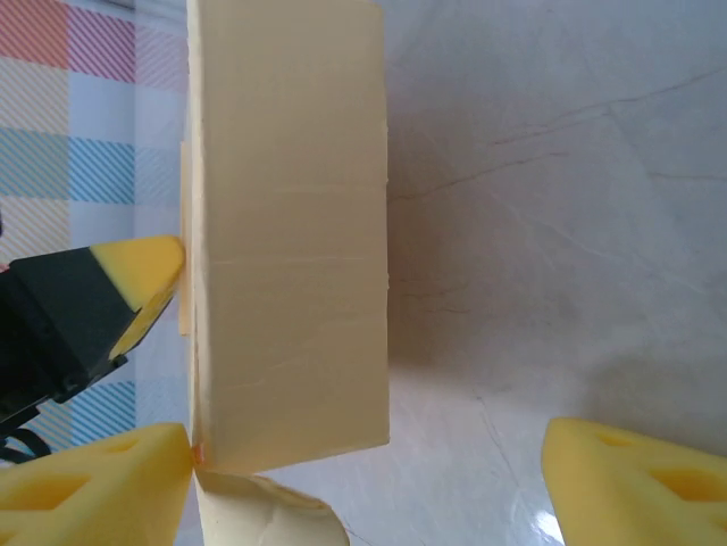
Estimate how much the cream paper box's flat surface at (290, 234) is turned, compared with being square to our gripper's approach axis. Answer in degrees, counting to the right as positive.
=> 18
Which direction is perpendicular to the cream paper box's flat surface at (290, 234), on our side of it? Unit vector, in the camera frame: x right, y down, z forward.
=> x=0.28, y=0.02, z=-0.96
